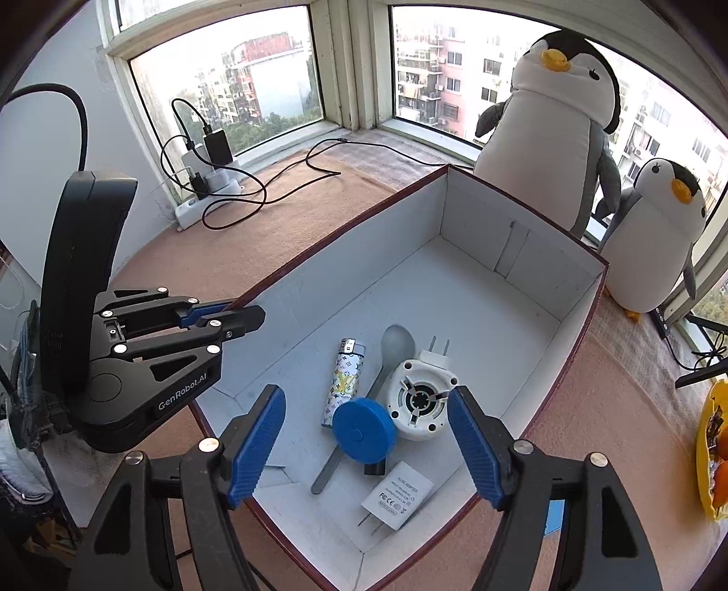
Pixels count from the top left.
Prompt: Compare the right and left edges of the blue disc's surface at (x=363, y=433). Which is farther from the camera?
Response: The left edge.

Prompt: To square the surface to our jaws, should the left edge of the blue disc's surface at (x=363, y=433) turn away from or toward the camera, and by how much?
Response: Turn it 25° toward the camera.

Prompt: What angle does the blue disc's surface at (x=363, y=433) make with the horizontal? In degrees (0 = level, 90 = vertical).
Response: 42°.

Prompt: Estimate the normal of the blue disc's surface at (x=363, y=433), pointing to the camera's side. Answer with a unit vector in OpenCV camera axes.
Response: [-0.42, 0.03, -0.91]

